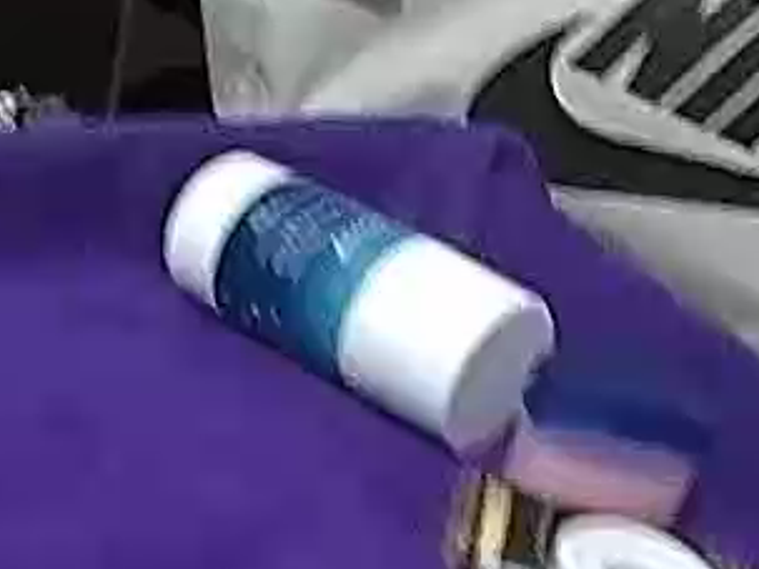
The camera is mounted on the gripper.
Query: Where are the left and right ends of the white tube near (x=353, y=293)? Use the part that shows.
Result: (x=175, y=199) and (x=527, y=396)
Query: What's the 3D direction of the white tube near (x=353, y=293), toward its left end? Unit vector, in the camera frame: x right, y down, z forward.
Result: [-0.76, -0.43, 0.48]
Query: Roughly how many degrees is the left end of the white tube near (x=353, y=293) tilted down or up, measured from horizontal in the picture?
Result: Up by 29 degrees.
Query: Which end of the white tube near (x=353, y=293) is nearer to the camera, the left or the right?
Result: Right.
